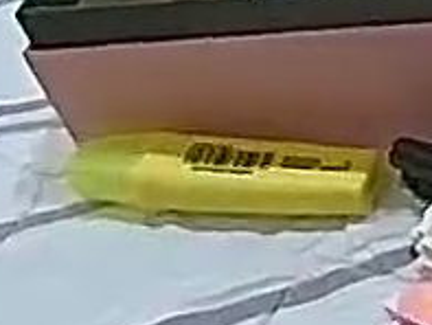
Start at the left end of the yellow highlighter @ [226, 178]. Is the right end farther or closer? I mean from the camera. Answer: closer
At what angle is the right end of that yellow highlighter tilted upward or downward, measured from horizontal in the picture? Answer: 4 degrees downward
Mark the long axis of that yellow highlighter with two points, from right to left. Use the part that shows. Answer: [383, 188] and [69, 166]
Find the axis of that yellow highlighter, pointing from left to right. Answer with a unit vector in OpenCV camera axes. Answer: [0.87, 0.05, -0.49]
